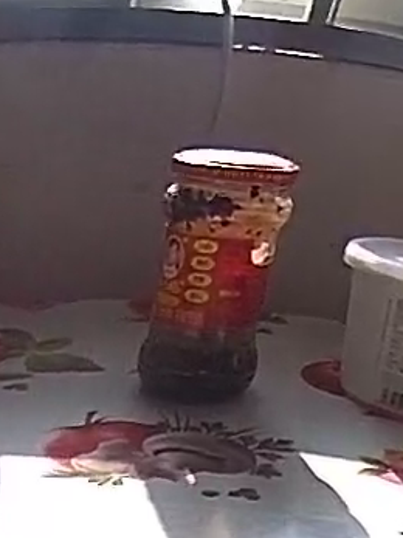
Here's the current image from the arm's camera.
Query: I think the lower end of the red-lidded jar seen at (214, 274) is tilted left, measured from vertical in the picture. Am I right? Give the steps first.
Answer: Ends: lower (189, 401); upper (245, 149)
Result: Yes.
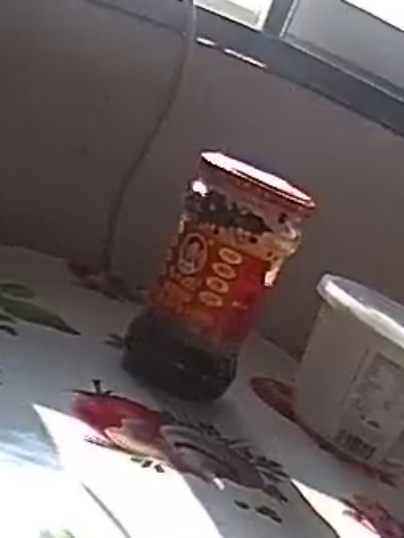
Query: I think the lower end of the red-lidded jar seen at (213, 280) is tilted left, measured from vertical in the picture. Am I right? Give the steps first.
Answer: Ends: lower (164, 392); upper (260, 170)
Result: Yes.
